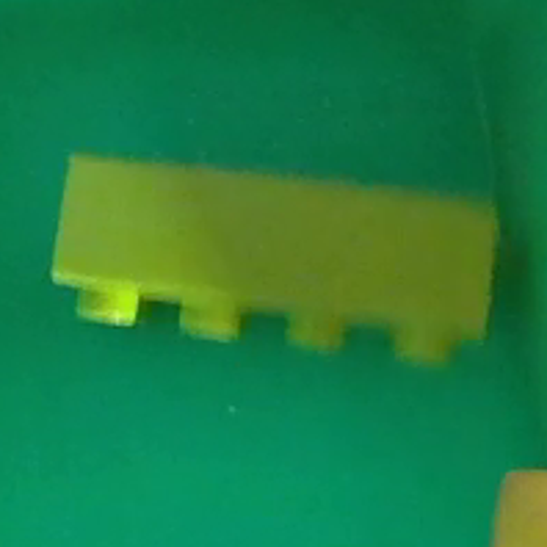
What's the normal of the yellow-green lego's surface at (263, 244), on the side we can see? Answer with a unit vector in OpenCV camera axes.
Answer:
[-0.01, -0.02, -1.00]
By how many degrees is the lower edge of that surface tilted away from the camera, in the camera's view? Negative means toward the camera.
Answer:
-3
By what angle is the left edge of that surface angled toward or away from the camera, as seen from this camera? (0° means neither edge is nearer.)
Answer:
Away from the camera by 1°.
